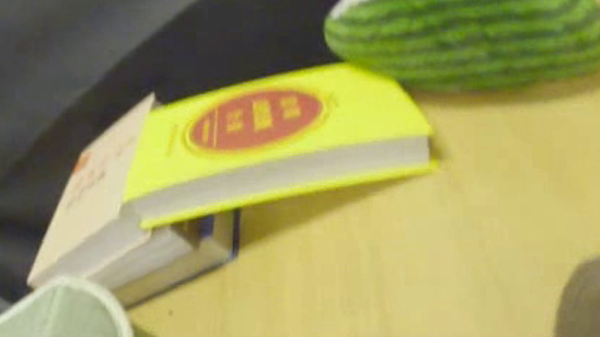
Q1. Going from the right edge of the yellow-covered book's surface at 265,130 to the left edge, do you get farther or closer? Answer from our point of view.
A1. Farther.

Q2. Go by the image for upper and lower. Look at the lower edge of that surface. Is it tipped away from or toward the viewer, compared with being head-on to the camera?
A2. Toward.

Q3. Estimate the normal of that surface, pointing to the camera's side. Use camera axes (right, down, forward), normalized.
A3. x=-0.24, y=-0.79, z=-0.56

